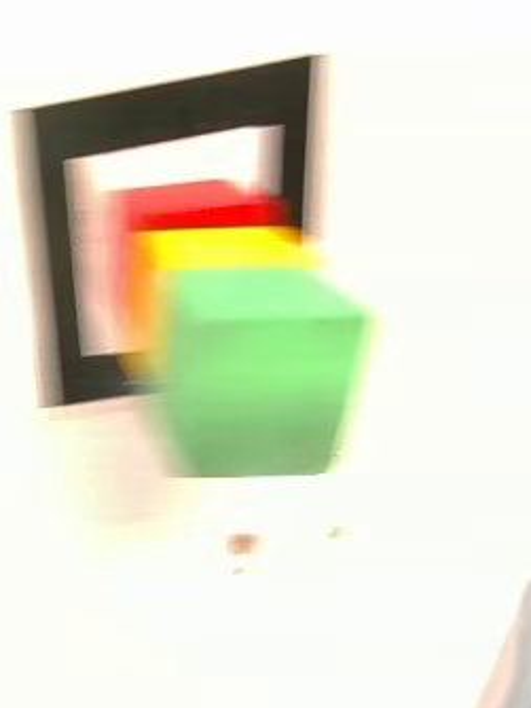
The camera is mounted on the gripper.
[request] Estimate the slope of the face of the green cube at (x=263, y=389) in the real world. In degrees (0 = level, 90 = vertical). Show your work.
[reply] Normal (right, down, forward): x=0.31, y=0.37, z=-0.88
Up: x=0.33, y=0.36, z=-0.87
Result: 1 degree.
